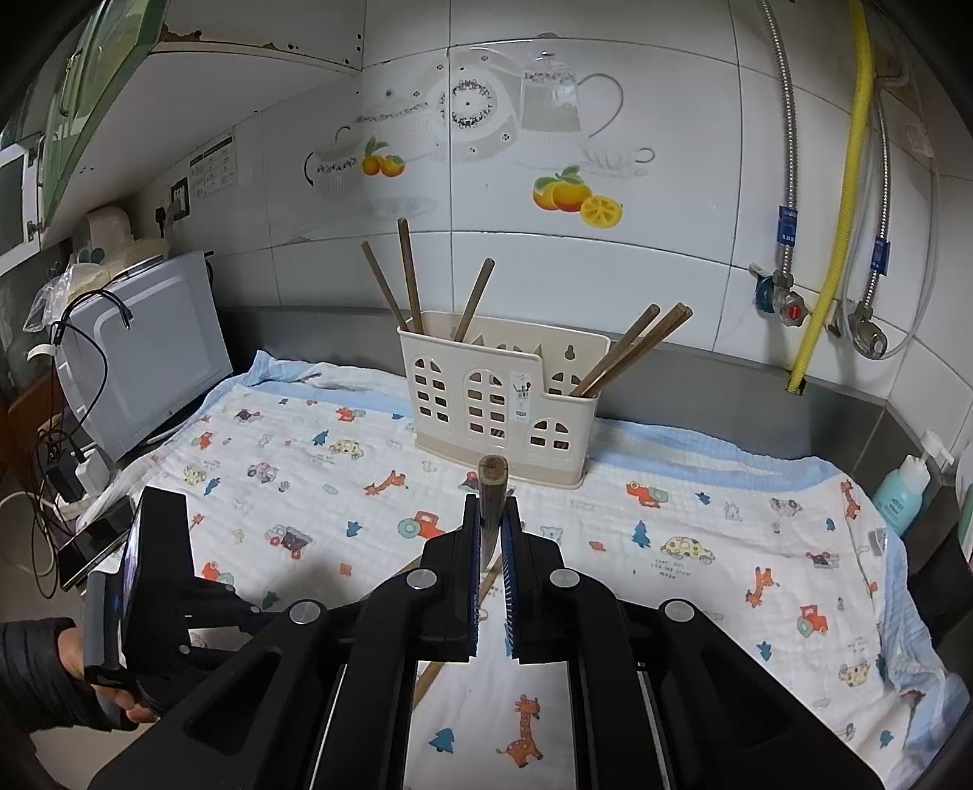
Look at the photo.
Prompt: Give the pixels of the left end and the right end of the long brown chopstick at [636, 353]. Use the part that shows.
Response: [582, 399] and [688, 306]

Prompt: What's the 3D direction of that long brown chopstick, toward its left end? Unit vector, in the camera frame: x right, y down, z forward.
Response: [-0.29, 0.42, 0.86]

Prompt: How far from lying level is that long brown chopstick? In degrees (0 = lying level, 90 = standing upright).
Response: 54°

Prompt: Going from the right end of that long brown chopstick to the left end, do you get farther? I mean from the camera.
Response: yes

